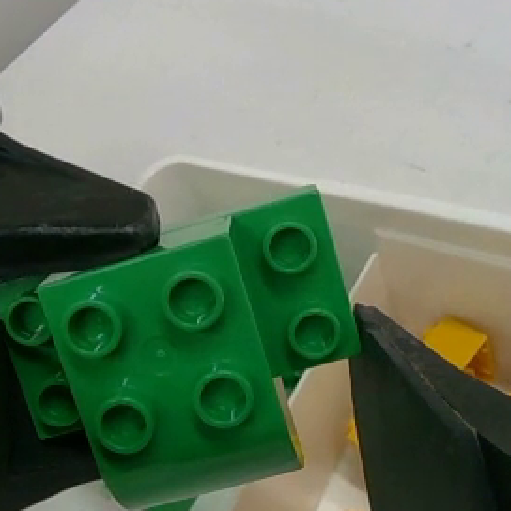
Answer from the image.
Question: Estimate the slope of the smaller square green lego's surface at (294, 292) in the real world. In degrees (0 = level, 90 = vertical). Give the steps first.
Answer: Normal (right, down, forward): [0.15, 0.03, -0.99]
Up: [-0.32, -0.61, -0.73]
Result: 50 degrees

